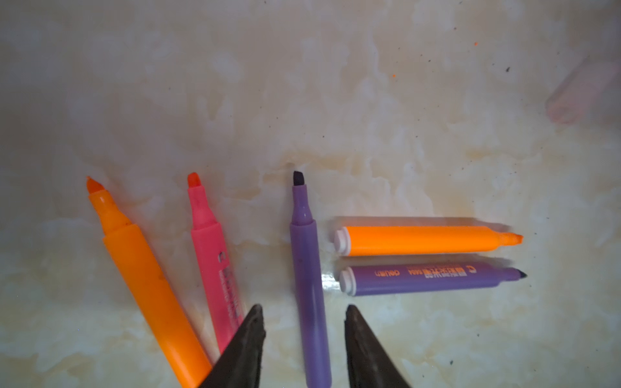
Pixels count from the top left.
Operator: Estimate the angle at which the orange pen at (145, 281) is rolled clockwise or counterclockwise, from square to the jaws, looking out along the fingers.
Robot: CCW by 25 degrees
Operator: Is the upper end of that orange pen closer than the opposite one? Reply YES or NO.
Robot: YES
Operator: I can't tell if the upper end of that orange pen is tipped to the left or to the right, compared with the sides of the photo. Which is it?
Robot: left
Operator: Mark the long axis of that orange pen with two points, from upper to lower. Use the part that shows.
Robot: (89, 176) and (200, 383)
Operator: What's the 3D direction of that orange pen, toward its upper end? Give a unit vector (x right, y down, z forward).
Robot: (-0.41, -0.90, -0.14)
